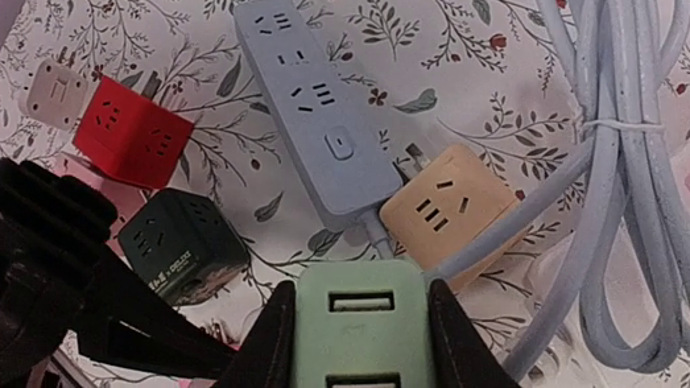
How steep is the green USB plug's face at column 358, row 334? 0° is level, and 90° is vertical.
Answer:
33 deg
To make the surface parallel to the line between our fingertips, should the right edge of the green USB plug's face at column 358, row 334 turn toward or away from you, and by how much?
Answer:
Turn it 1 deg toward me
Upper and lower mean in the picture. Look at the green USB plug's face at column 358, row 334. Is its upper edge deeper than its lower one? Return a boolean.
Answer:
True
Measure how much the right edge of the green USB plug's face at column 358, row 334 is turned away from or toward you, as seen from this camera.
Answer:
0 deg
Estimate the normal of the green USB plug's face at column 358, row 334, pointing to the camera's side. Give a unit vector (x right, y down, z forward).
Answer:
x=-0.02, y=-0.60, z=-0.80
